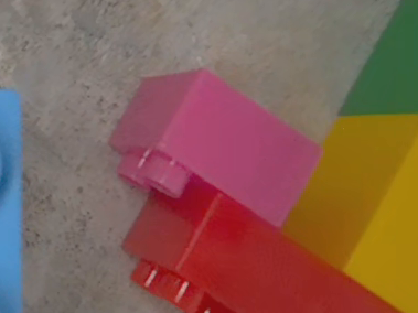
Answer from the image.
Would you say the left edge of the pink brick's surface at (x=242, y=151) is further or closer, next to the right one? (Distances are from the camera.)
closer
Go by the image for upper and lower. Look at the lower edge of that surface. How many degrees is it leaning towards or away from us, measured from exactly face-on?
1 degree towards us
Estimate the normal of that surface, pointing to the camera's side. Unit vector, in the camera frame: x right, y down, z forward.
[0.46, -0.01, -0.89]
